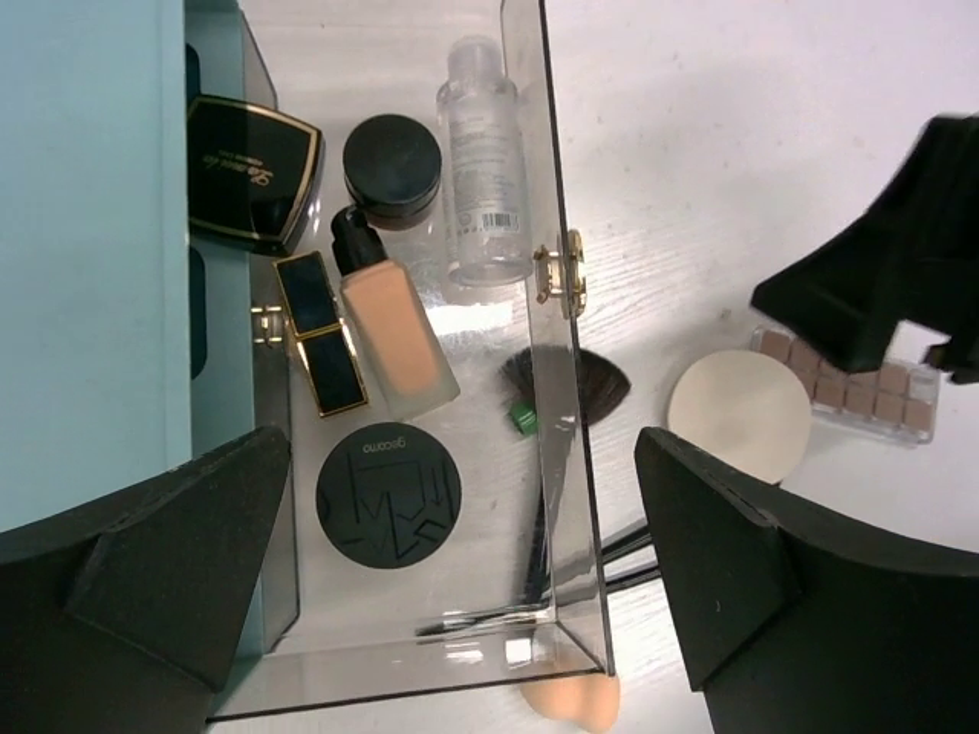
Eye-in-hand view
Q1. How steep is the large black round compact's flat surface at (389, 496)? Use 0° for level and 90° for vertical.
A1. 1°

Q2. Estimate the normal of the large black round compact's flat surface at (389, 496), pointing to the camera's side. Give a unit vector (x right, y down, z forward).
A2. (0.11, -0.17, -0.98)

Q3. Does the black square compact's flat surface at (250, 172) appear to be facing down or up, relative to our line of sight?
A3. up

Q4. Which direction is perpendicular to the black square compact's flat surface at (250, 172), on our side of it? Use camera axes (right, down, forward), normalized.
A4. (0.16, -0.14, -0.98)

